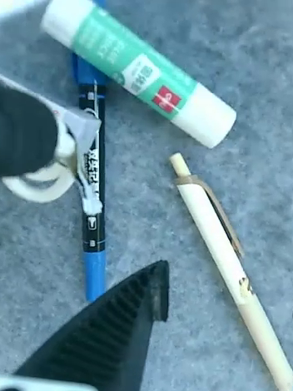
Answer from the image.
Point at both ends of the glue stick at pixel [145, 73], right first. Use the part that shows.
[228, 132] and [48, 4]
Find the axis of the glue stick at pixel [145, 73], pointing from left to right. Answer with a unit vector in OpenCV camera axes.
x=0.84, y=0.51, z=0.19
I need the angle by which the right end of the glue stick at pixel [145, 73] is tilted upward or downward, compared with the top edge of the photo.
35 degrees downward.
